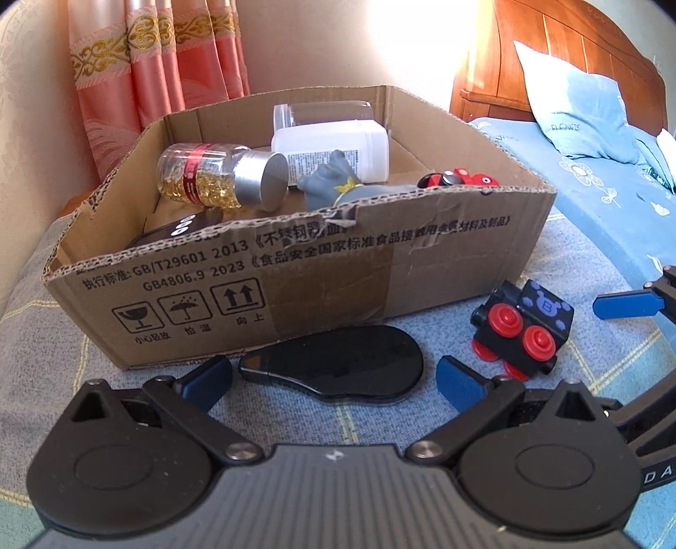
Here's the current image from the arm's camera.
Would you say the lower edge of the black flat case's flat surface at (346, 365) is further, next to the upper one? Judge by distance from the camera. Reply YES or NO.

NO

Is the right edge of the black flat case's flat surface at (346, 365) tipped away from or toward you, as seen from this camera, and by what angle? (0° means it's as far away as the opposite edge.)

away from me by 2 degrees

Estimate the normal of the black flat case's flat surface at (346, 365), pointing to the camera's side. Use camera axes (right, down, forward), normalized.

[0.01, -0.67, -0.74]

